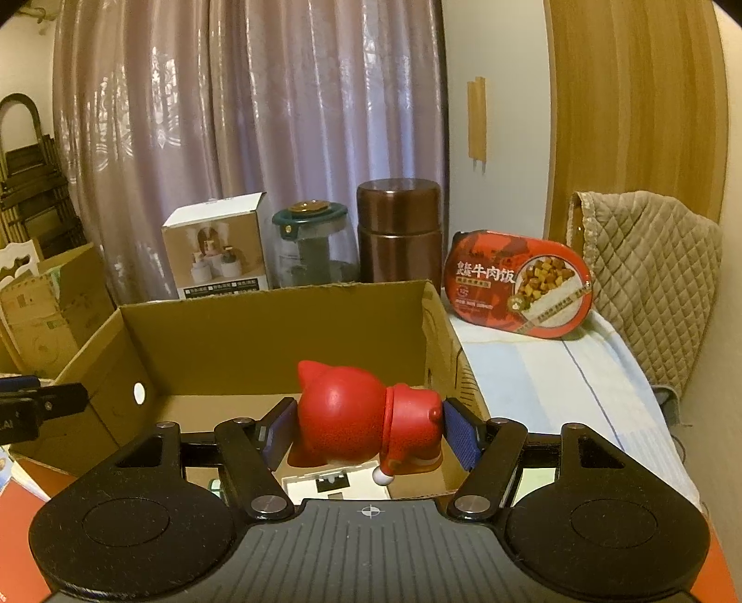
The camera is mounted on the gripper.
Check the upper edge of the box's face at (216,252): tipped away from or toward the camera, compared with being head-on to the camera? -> toward the camera
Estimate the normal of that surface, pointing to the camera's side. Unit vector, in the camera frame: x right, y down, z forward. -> (0.17, 0.46, -0.87)
